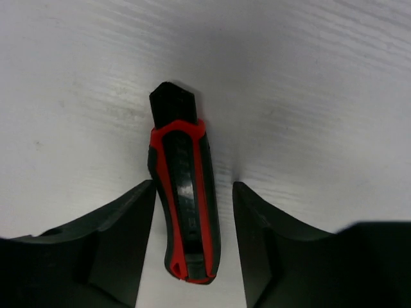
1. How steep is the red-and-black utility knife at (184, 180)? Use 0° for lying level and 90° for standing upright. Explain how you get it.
Ends: upper (170, 81); lower (199, 285)
Axis, lower to upper (right, down, forward): (-0.07, -0.85, -0.52)
Up: (-0.03, 0.57, -0.82)
Result: 3°
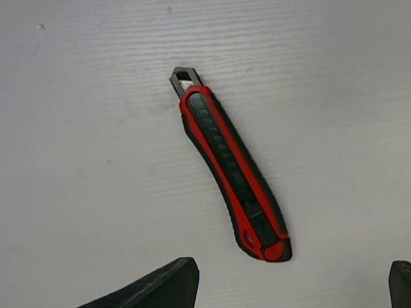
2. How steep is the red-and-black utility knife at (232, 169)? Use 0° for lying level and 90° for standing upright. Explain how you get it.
Ends: upper (180, 66); lower (279, 264)
Axis, lower to upper (right, down, forward): (-0.43, -0.89, 0.11)
Up: (-0.18, 0.01, -0.98)
Result: 2°
